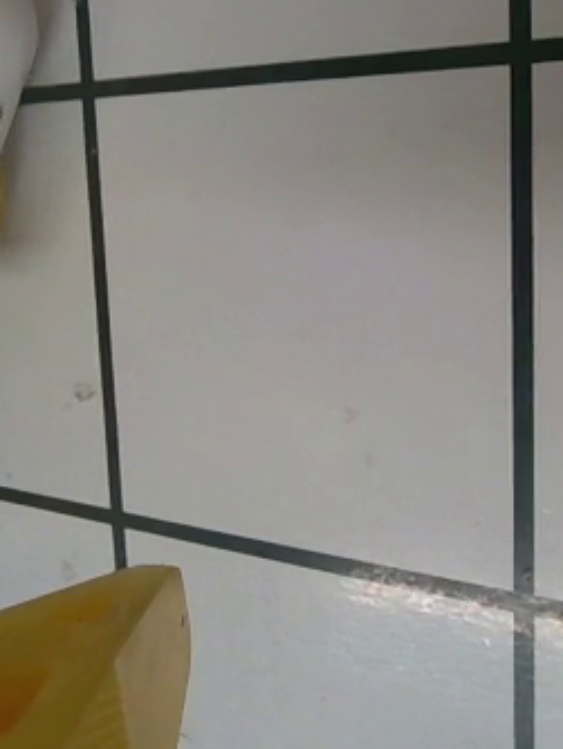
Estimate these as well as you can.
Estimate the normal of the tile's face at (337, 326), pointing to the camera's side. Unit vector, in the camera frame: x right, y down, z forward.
[-0.54, 0.22, -0.81]
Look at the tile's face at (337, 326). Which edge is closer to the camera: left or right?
right
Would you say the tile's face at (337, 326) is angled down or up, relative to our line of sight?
down
